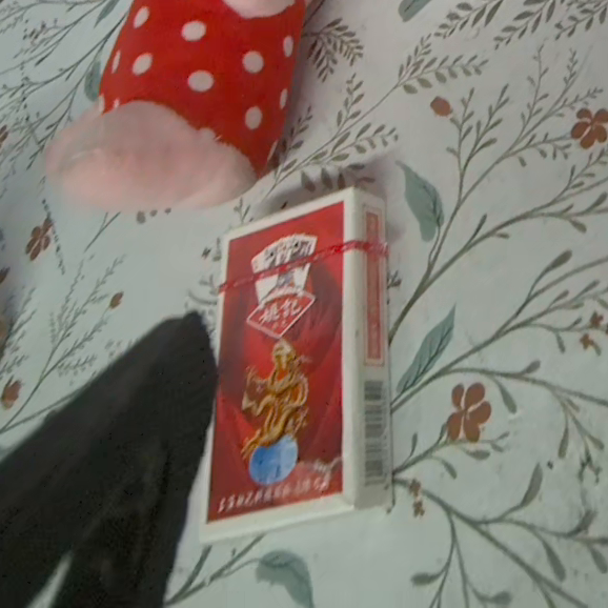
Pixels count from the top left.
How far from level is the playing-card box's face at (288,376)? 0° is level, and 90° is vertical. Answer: 1°
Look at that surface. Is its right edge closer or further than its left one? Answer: Closer
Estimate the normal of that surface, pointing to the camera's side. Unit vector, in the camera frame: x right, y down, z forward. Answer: (-0.65, -0.13, -0.75)
